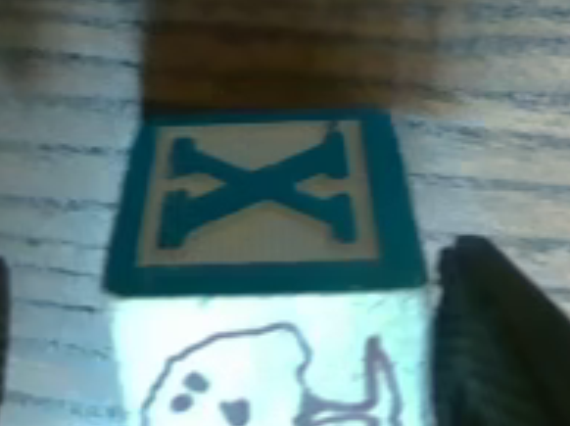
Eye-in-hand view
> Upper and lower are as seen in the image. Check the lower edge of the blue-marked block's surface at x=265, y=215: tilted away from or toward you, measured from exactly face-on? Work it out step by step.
Normal (right, down, forward): [0.01, -0.75, -0.67]
Result: toward
